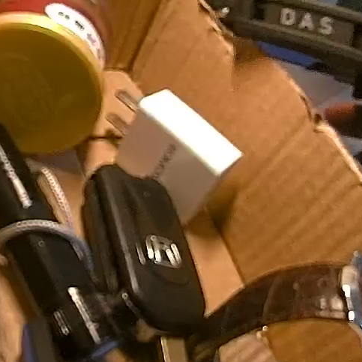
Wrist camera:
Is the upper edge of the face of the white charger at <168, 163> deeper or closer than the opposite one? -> Closer.
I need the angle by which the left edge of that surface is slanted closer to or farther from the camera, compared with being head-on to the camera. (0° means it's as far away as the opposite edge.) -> Farther by 25°.
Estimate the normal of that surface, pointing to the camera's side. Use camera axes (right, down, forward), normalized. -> x=-0.38, y=0.32, z=-0.87
